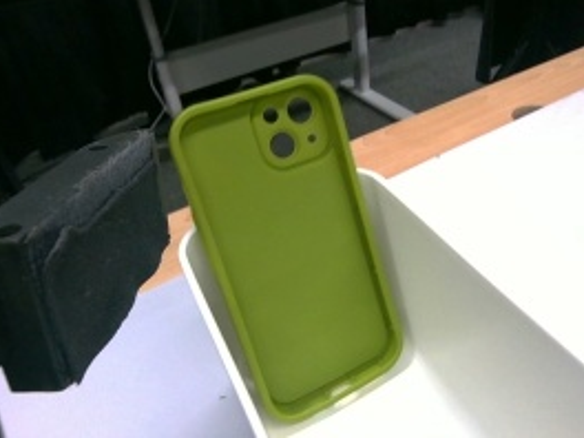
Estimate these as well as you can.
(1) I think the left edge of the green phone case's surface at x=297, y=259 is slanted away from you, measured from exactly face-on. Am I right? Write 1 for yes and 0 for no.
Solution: 0
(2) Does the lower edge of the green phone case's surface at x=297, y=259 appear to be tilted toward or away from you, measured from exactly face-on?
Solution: away from me
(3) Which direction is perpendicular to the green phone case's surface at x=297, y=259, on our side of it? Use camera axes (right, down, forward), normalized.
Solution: (0.30, 0.16, -0.94)
